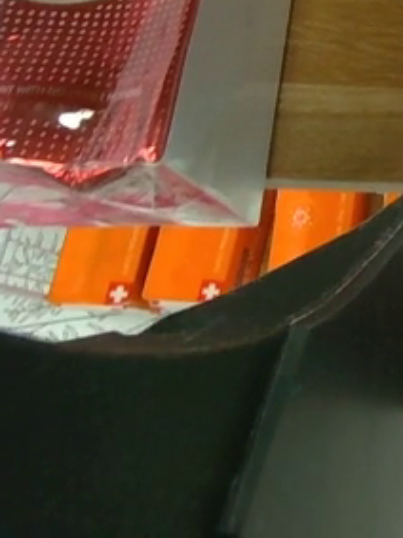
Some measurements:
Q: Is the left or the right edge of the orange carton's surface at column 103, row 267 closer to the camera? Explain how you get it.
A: Normal (right, down, forward): [-0.31, -0.18, -0.93]
Result: Right
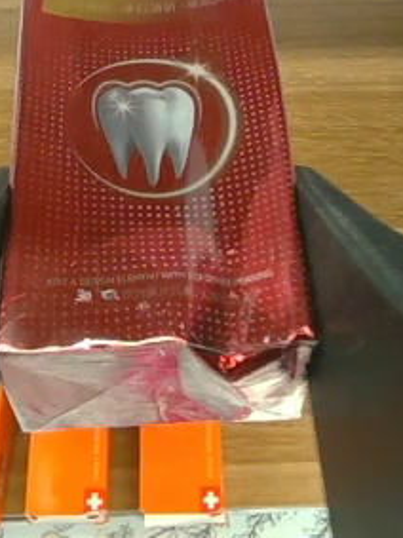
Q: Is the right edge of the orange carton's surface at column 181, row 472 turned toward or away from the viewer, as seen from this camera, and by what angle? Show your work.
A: Normal (right, down, forward): [0.02, -0.42, -0.91]
Result: 0°
